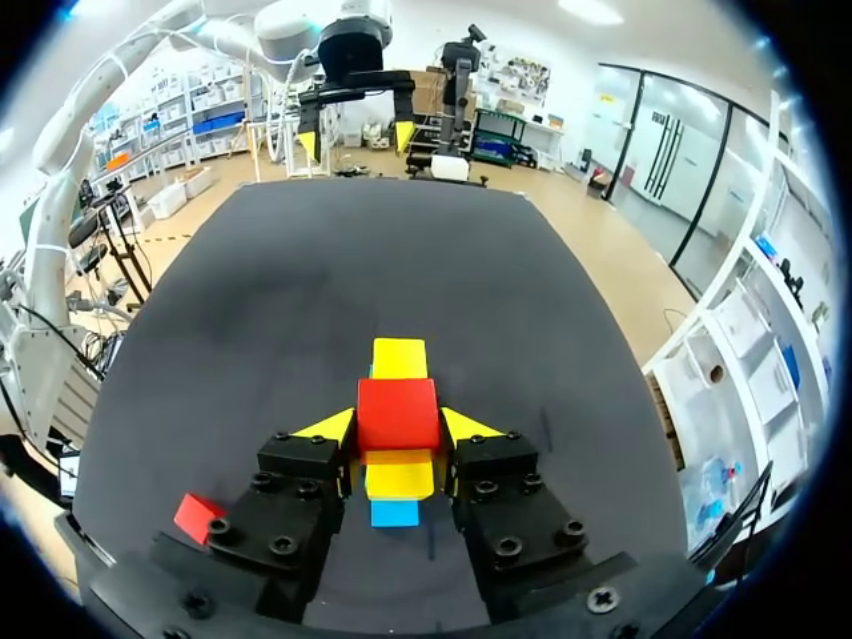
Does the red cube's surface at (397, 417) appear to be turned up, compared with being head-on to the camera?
Yes.

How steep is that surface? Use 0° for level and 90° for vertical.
7°.

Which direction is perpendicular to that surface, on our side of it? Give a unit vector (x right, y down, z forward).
(0.03, -0.69, -0.72)

